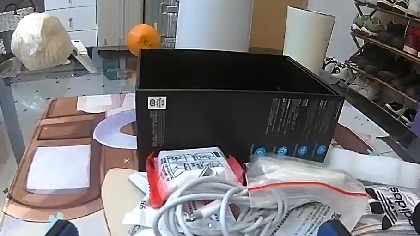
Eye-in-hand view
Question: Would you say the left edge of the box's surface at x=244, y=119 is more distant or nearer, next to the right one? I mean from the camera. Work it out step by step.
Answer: Normal (right, down, forward): x=0.21, y=0.47, z=-0.86
Result: nearer

